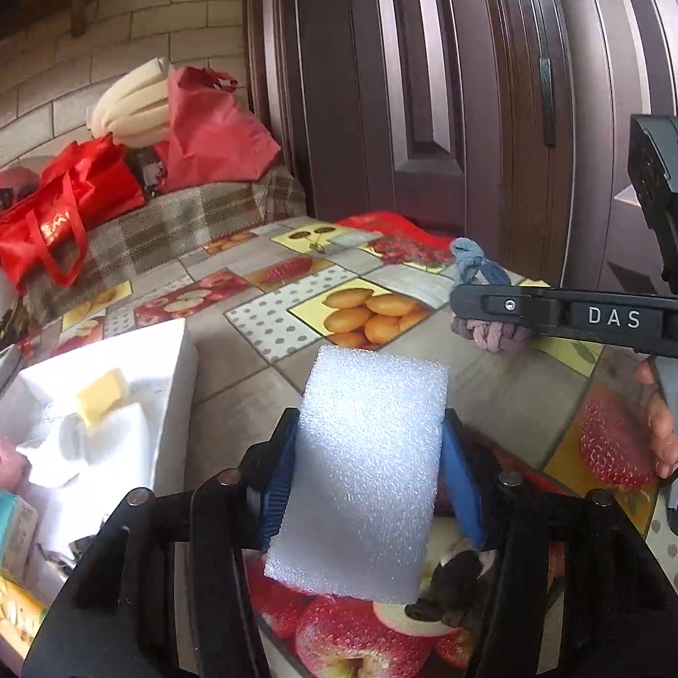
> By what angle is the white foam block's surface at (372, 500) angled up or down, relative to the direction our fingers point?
Up by 40 degrees
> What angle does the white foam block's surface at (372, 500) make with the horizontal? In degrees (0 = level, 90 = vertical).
30 degrees
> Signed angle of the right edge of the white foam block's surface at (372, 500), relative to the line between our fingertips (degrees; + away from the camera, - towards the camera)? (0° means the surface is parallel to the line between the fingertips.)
3
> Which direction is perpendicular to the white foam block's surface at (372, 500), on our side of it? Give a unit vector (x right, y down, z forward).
[-0.02, -0.42, -0.91]
